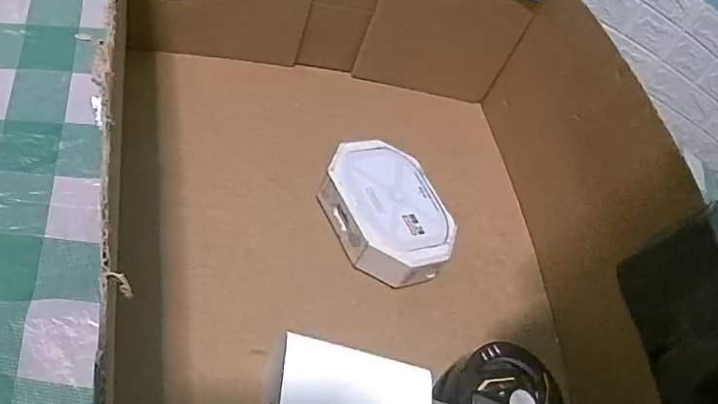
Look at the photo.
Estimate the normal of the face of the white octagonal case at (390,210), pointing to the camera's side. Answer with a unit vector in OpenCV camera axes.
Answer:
[0.34, -0.59, -0.74]
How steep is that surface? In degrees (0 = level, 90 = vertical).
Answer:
8°.
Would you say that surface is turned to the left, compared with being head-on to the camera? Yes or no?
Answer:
No.
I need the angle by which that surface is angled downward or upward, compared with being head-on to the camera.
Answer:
38° upward.
